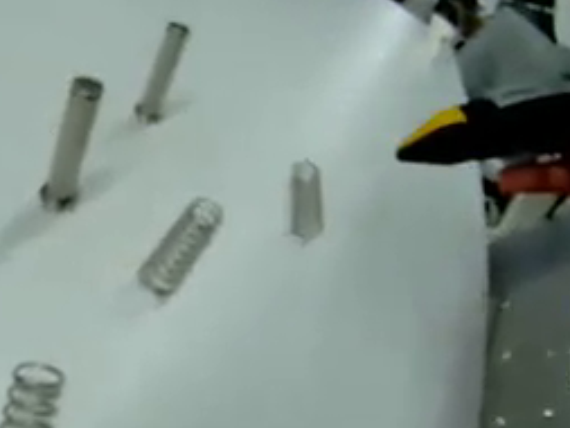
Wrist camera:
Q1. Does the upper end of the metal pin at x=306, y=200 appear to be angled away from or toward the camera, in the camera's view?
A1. Away from the camera

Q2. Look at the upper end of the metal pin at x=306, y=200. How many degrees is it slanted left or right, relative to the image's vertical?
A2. Left by 1 deg

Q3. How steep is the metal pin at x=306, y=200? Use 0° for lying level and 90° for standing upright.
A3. 6 deg

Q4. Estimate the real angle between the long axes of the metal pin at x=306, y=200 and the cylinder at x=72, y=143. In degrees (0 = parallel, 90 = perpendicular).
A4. 84 deg

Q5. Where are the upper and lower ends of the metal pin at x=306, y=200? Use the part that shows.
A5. x=305, y=161 and x=306, y=239

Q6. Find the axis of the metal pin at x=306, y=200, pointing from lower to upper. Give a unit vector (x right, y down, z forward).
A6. (0.03, -0.71, 0.70)

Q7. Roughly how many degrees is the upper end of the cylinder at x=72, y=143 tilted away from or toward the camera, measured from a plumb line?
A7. 0 deg

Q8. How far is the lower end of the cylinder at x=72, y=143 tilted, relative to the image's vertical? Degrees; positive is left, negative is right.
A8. 14

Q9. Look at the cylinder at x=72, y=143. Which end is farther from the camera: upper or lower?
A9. The lower end

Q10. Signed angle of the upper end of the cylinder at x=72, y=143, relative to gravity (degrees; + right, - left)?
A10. -1

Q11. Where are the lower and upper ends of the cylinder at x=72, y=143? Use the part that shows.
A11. x=56, y=210 and x=88, y=77

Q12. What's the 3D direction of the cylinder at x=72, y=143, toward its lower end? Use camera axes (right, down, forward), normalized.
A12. (-0.49, 0.67, 0.55)

